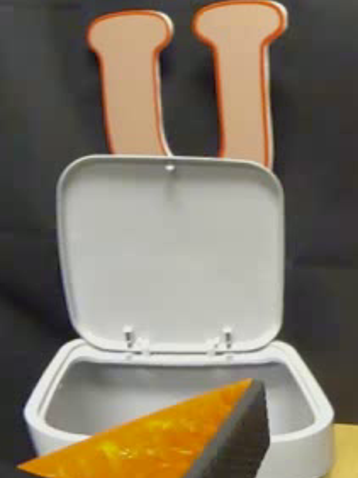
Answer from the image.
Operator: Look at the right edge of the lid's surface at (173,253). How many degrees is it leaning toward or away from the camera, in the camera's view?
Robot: 1° toward the camera.
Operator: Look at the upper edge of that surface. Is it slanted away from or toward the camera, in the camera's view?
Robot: Toward the camera.
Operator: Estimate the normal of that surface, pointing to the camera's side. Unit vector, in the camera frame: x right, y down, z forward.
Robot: [-0.01, 0.25, -0.97]
